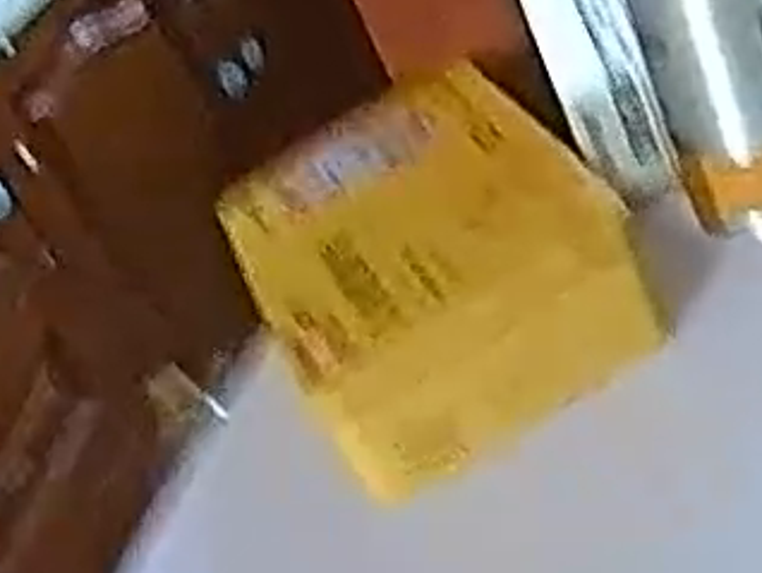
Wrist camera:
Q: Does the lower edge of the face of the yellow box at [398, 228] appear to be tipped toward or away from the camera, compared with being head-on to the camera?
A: toward the camera
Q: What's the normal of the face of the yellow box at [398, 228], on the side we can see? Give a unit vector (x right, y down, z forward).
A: [-0.45, -0.77, -0.46]
